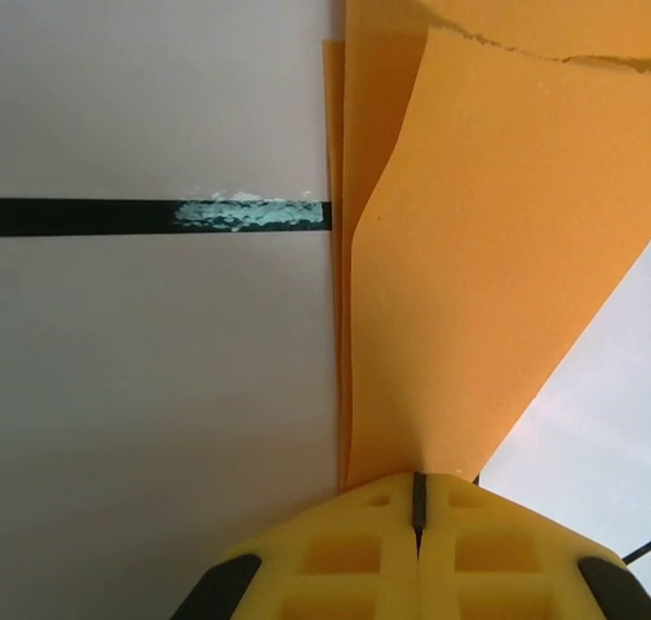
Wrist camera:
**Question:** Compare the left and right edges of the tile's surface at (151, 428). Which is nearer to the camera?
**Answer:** left

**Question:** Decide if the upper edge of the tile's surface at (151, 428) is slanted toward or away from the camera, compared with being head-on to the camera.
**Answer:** toward

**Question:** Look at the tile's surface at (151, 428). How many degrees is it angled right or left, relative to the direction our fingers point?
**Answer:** right by 34°

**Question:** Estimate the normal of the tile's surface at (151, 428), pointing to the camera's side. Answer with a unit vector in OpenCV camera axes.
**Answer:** x=0.41, y=0.24, z=-0.88

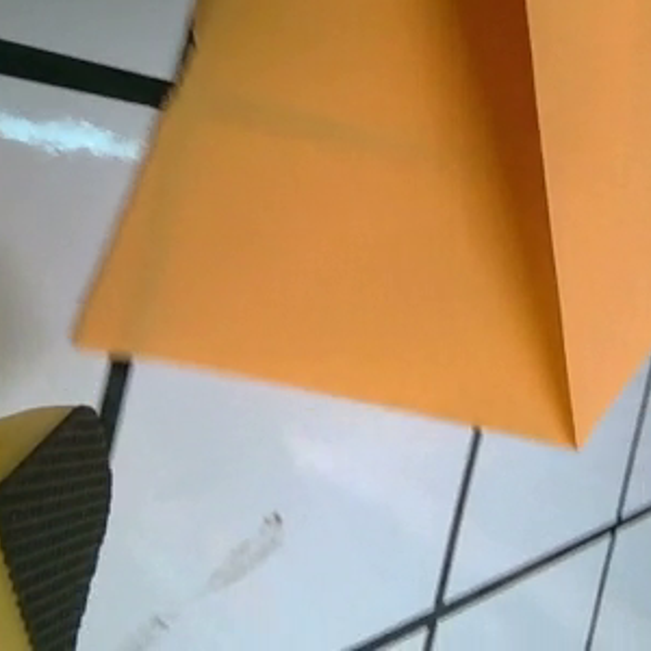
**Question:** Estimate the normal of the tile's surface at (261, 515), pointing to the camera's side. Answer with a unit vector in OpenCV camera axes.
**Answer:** x=0.71, y=0.30, z=-0.64

